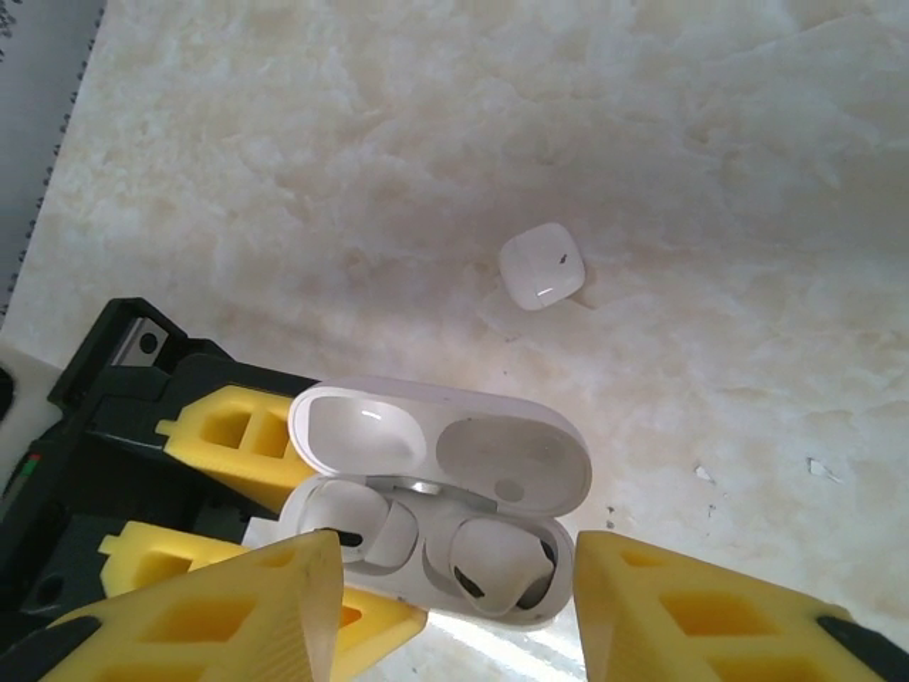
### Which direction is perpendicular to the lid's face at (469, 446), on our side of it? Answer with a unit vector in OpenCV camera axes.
(-0.27, 0.38, -0.89)

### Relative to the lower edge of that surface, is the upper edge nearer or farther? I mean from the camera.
nearer

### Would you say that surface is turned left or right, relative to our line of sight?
left

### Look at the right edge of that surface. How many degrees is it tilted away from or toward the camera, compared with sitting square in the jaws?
toward by 16°

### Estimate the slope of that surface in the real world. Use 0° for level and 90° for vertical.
31°

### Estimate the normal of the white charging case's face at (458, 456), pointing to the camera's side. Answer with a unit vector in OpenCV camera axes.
(-0.26, 0.35, -0.90)

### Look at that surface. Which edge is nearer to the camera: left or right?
right

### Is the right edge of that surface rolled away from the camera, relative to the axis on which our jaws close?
no

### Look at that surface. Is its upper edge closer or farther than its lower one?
closer

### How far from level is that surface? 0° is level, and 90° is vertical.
29°

